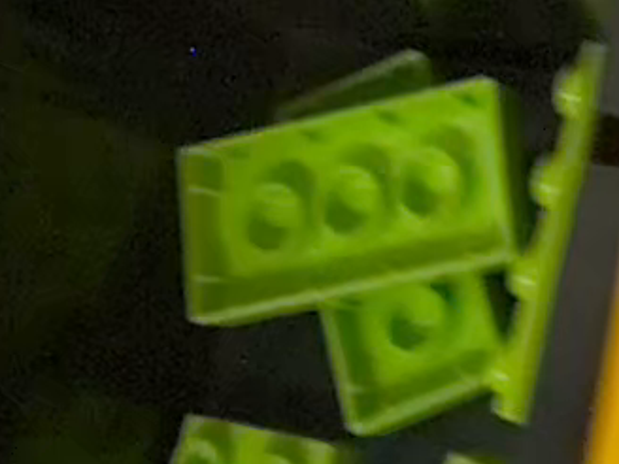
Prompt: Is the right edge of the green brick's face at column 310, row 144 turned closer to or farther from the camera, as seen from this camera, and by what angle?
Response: closer to the camera by 32°

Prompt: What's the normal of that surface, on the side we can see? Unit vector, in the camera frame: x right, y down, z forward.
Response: [-0.54, 0.04, -0.84]

